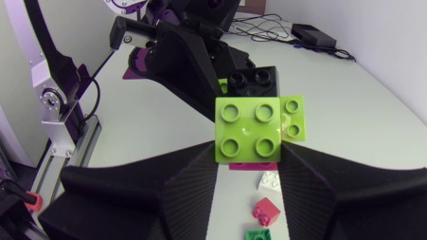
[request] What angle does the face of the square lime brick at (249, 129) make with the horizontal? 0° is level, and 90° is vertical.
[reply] 44 deg
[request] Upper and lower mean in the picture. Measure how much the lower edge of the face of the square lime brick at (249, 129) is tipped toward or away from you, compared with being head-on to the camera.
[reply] 4 deg toward
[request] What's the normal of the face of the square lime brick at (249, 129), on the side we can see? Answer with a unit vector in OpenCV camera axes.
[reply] [-0.16, -0.11, -0.98]
